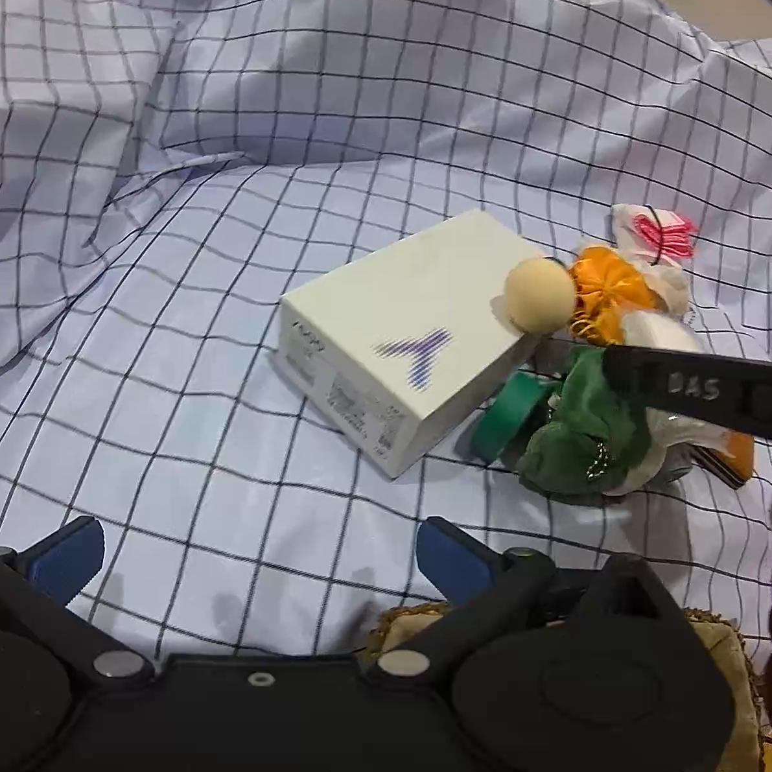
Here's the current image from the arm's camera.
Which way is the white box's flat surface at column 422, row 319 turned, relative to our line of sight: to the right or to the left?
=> to the right
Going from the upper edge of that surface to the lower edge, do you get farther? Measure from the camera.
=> no
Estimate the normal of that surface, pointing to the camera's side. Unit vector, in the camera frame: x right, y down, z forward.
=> x=0.22, y=-0.62, z=-0.75
